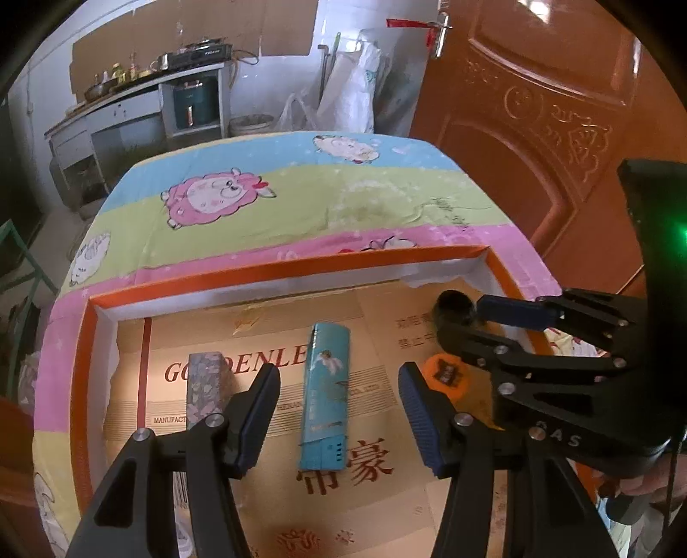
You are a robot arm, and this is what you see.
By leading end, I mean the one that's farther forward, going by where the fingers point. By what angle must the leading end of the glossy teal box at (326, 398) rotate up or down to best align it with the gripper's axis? turn it down by 36 degrees
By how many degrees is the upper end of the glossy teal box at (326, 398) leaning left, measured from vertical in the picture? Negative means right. -3
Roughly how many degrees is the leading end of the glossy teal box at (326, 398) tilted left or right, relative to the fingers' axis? right by 3 degrees
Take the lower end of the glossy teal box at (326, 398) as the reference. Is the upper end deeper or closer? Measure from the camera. deeper
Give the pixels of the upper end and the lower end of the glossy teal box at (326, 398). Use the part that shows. (331, 322) and (322, 473)
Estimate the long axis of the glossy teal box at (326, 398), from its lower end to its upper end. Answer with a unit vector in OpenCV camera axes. (0.03, -0.73, 0.68)
